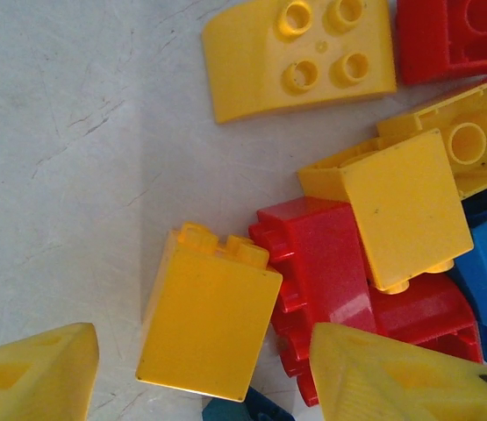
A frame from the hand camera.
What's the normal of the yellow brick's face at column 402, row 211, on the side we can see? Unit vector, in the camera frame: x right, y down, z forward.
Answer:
[0.23, 0.08, -0.97]
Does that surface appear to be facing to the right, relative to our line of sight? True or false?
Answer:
True.
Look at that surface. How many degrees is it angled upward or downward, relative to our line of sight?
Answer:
Downward by 6 degrees.
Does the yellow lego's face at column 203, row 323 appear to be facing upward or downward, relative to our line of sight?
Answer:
Downward.
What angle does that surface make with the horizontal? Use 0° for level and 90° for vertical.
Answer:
1 degree.
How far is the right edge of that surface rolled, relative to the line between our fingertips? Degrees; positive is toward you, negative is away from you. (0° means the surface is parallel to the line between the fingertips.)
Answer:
-7
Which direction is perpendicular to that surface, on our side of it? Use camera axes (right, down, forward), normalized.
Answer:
[0.24, 0.08, -0.97]
